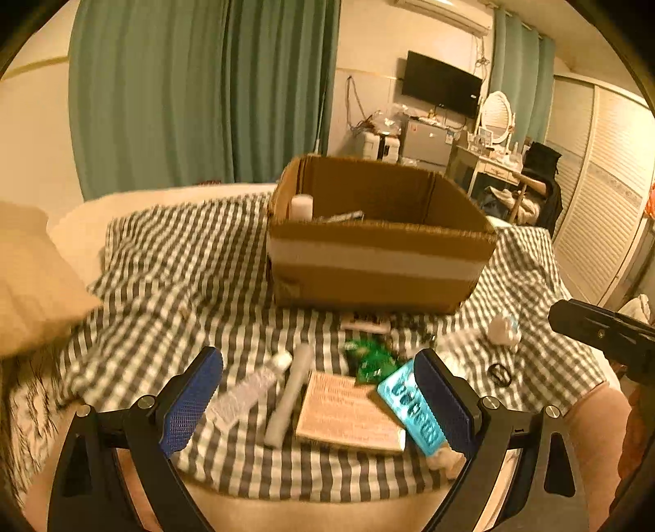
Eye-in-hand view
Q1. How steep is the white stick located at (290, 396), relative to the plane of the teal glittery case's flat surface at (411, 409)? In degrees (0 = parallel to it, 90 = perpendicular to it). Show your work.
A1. Ends: upper (310, 345); lower (269, 446)
Axis, lower to upper (right, down, forward): x=0.25, y=-0.56, z=0.79
Other normal: x=0.16, y=-0.68, z=-0.72
Result: 9 degrees

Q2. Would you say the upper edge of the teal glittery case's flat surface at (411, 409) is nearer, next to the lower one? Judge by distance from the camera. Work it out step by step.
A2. Normal (right, down, forward): x=0.16, y=-0.68, z=-0.72
Result: no

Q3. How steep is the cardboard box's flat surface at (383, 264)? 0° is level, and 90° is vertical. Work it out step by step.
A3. Normal (right, down, forward): x=0.03, y=0.63, z=-0.78
Up: x=0.11, y=-0.76, z=-0.63
Result: 89 degrees

